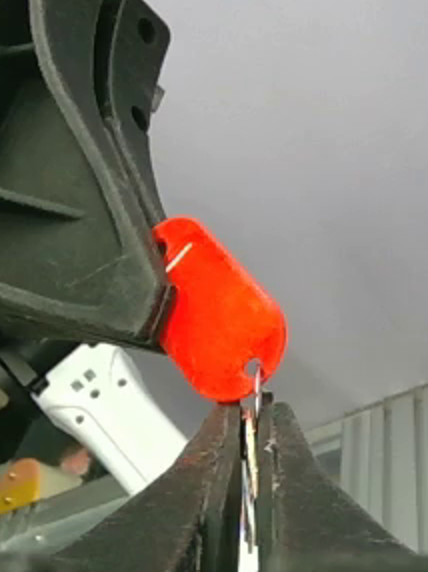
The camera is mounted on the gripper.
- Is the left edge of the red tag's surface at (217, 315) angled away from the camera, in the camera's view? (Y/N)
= Y
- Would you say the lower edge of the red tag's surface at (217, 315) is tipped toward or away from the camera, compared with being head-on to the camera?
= toward
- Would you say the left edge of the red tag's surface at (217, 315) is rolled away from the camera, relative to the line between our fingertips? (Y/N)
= Y
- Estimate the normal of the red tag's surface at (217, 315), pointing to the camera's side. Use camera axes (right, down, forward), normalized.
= (-0.58, -0.38, -0.72)
